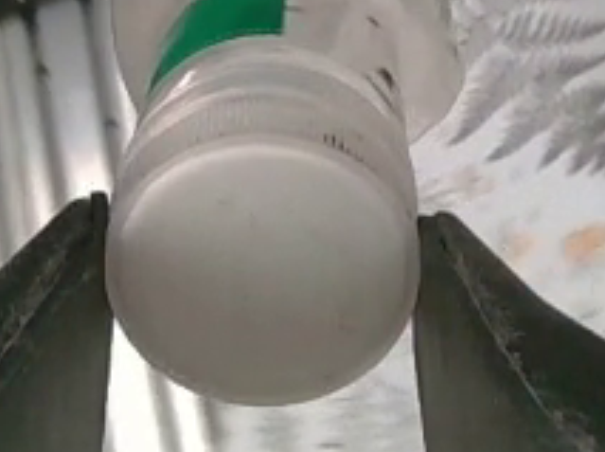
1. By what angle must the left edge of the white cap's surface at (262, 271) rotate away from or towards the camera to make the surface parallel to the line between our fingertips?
0 deg
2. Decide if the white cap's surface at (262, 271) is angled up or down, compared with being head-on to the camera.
down
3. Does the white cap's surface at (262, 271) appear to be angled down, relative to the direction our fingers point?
no
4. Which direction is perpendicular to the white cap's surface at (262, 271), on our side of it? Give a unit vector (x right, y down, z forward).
(0.01, 0.42, -0.91)
